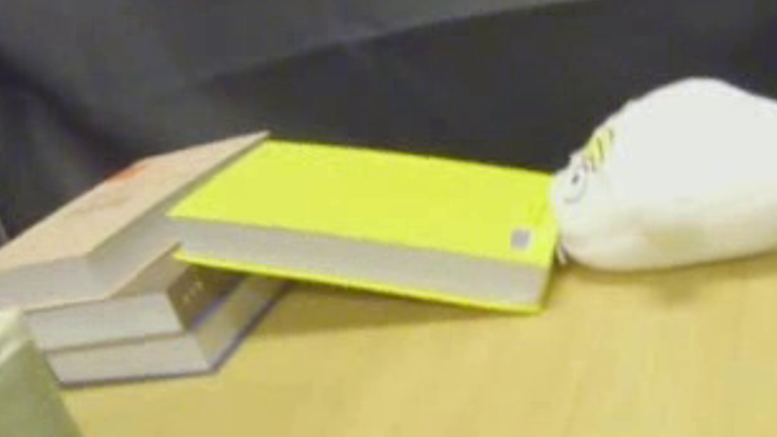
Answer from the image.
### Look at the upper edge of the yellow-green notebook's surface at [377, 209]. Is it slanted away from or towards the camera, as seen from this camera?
Away

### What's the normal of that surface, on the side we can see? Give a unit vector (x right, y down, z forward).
(0.05, -0.89, -0.45)

